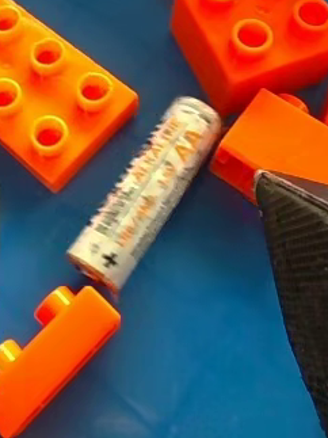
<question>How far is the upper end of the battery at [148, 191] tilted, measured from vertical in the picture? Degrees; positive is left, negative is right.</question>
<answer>-35</answer>
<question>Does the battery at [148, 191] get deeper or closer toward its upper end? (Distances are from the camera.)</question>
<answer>deeper</answer>
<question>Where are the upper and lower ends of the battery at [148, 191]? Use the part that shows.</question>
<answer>[207, 105] and [88, 277]</answer>
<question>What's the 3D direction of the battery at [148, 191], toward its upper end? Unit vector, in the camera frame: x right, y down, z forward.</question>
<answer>[0.54, -0.80, 0.26]</answer>
